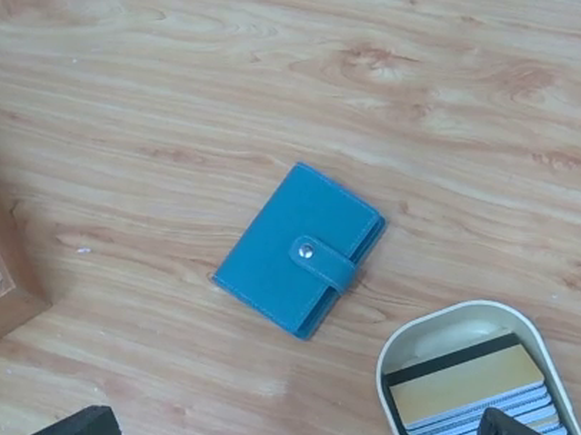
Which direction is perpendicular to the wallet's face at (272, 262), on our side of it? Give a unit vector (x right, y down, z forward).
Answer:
(-0.15, -0.40, -0.90)
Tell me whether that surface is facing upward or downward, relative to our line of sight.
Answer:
up
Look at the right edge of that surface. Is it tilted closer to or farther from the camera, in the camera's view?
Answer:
closer
